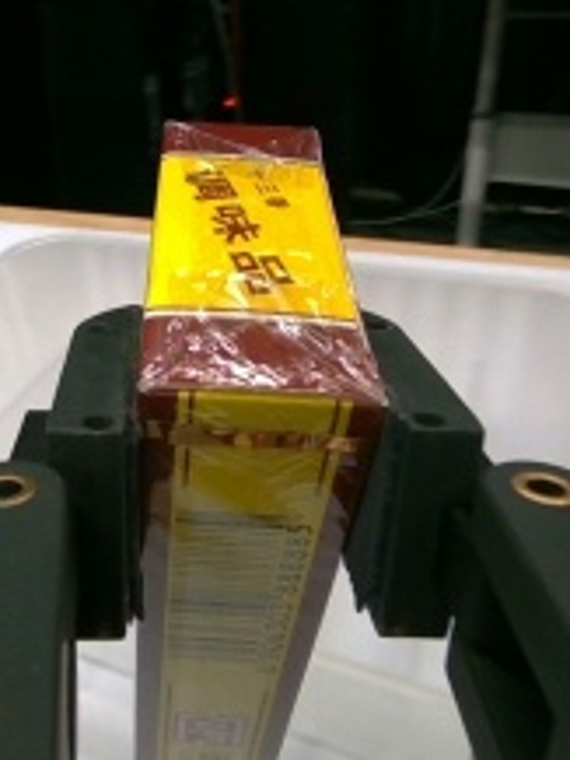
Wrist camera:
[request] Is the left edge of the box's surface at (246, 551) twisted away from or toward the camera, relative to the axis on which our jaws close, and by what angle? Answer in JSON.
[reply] {"direction": "away", "degrees": 2}
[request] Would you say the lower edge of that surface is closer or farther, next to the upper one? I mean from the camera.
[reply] Farther.
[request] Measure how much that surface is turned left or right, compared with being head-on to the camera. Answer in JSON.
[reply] {"direction": "right", "degrees": 4}
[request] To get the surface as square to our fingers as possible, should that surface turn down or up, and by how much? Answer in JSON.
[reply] {"turn": "up", "degrees": 18}
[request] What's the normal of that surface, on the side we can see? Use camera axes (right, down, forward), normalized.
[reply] [0.09, 0.63, -0.77]
